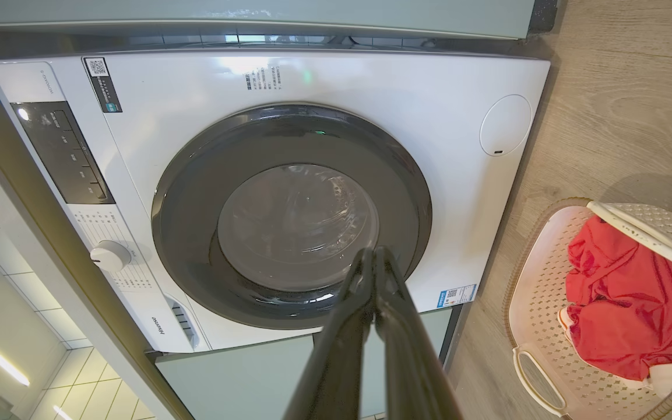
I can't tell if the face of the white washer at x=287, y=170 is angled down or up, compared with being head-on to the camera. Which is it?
Down.

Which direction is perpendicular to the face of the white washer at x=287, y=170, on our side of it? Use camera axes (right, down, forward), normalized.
(0.12, 0.50, -0.86)

